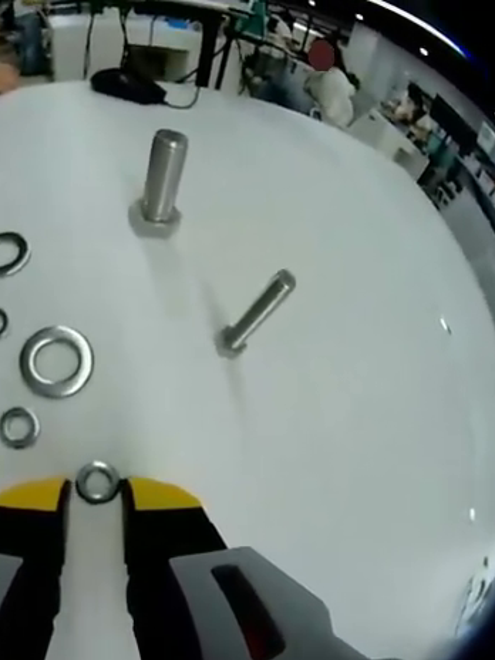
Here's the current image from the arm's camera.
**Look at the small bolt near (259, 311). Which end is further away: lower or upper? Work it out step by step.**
Ends: upper (291, 274); lower (225, 347)
Axis, lower to upper (right, down, forward): x=0.47, y=-0.45, z=-0.76
Result: The lower end

